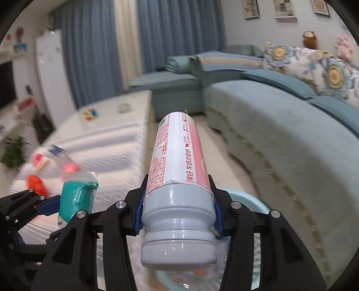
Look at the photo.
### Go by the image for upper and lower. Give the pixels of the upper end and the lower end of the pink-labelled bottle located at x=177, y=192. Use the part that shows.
x=175, y=112 and x=180, y=271

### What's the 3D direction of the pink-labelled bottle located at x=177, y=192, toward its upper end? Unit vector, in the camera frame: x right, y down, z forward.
[-0.03, -0.61, 0.79]

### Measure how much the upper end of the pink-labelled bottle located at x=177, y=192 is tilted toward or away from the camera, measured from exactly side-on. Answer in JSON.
{"direction": "away", "degrees": 49}

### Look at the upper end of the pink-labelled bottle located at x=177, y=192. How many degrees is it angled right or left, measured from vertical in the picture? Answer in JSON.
{"direction": "left", "degrees": 2}

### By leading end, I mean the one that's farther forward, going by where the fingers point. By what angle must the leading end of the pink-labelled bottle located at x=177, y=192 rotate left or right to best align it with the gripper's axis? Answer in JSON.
{"turn": "right", "degrees": 2}

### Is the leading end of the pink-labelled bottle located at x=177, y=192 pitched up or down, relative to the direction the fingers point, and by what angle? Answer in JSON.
{"direction": "up", "degrees": 23}

